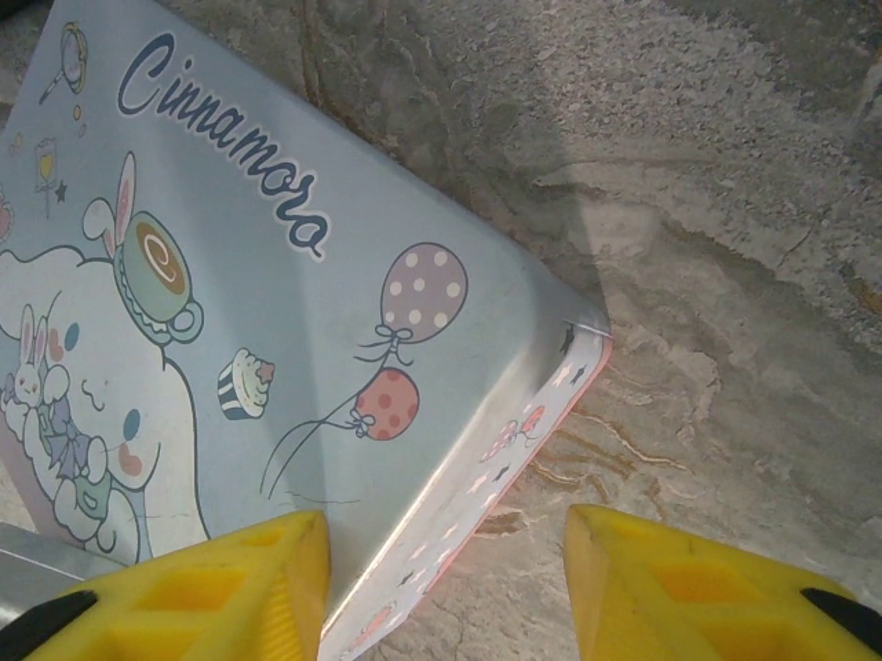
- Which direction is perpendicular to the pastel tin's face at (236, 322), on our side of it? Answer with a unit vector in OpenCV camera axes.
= x=-0.44, y=-0.09, z=-0.89
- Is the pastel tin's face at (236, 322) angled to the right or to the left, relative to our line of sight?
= left
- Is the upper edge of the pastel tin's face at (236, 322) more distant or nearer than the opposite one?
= more distant
